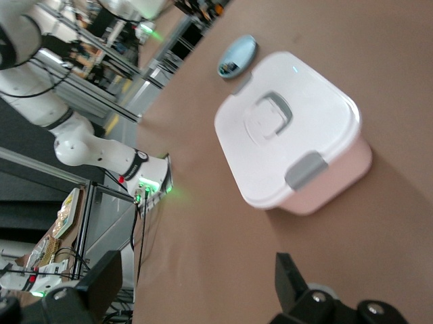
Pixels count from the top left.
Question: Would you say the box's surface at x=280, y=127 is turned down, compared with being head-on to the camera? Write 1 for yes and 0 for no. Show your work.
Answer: Normal (right, down, forward): x=-0.70, y=-0.41, z=-0.59
Result: 0

